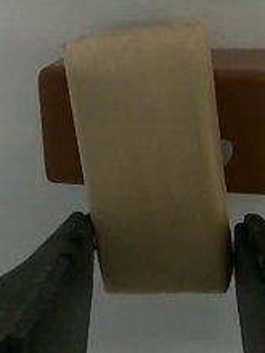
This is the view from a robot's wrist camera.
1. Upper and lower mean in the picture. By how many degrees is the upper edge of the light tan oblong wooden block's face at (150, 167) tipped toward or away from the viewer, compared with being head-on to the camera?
20 degrees toward the viewer
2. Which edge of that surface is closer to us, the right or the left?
the right edge
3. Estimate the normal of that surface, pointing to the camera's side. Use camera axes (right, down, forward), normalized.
(-0.19, 0.36, -0.91)
